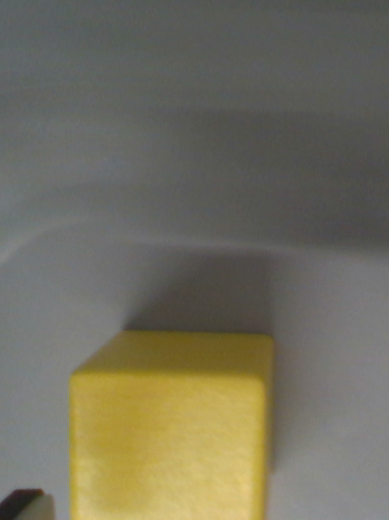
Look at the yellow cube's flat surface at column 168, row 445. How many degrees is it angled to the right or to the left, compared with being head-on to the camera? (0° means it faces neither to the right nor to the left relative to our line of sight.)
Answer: To the left by 10°
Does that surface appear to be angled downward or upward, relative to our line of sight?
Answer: Downward
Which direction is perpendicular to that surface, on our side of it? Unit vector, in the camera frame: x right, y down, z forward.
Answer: x=-0.14, y=0.09, z=-0.99
